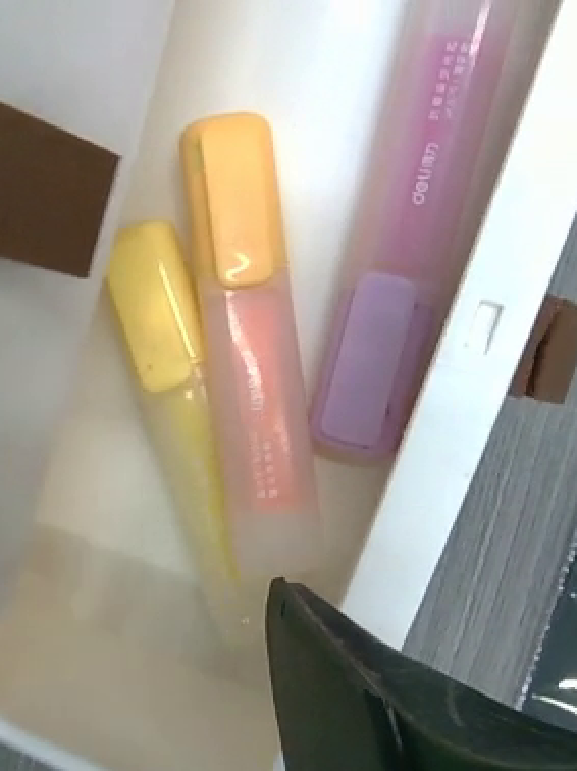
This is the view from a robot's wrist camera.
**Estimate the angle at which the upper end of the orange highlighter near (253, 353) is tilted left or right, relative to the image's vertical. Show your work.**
Ends: upper (223, 115); lower (281, 575)
Result: left by 7 degrees

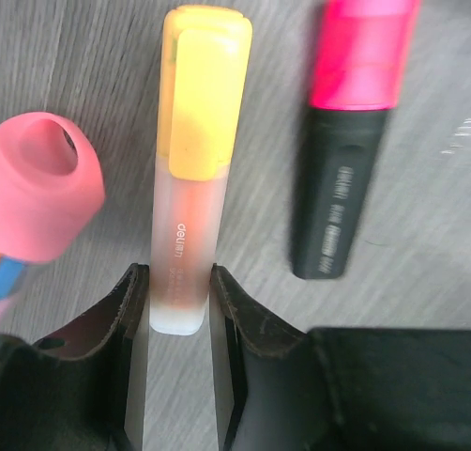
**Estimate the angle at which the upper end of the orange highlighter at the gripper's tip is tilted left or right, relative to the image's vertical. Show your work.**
Ends: upper (209, 6); lower (176, 334)
Result: right by 6 degrees

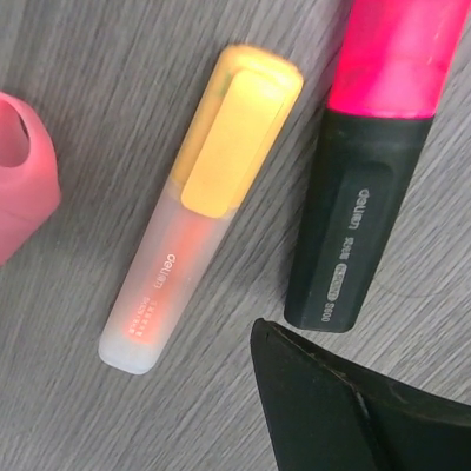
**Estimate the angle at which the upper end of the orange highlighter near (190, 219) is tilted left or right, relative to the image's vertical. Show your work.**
Ends: upper (268, 51); lower (120, 371)
Result: right by 25 degrees

